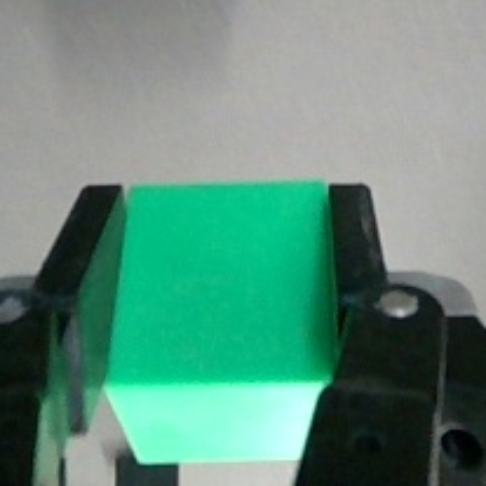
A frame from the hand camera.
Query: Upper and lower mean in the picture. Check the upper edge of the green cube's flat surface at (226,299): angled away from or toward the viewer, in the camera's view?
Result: away
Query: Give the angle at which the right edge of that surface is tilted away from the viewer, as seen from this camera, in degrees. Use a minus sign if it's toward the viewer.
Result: -8
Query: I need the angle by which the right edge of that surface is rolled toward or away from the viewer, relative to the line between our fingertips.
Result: 3° toward
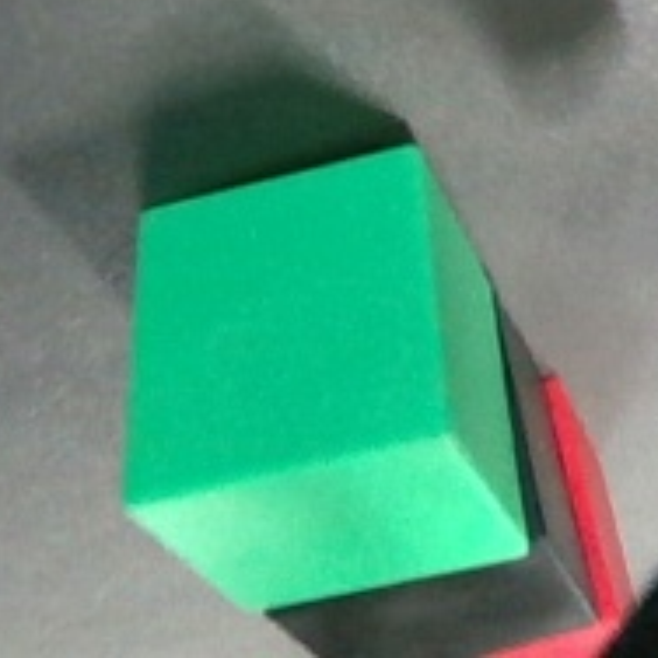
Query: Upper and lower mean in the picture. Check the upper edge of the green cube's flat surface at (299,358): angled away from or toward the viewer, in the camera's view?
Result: away
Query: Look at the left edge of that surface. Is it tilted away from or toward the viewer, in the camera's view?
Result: away
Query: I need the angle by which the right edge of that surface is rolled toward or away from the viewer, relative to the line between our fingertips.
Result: 14° toward
